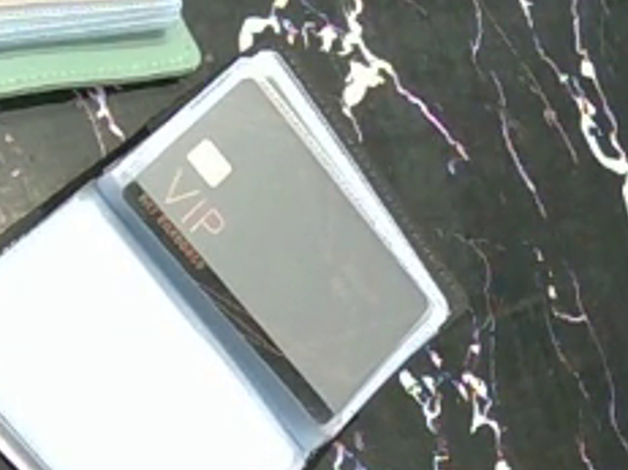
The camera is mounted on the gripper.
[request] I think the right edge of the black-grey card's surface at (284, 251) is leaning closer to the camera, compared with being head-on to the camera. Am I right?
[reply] No
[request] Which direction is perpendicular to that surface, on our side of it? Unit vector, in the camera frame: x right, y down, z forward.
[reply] (0.50, -0.20, -0.84)
